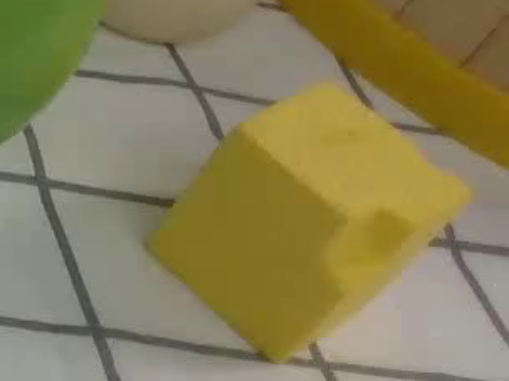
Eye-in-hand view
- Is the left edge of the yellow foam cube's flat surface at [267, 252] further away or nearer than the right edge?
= further away
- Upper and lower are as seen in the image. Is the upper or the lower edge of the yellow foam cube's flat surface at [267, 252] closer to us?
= upper
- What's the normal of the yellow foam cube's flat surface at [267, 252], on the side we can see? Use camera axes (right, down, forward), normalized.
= x=-0.43, y=0.27, z=-0.86
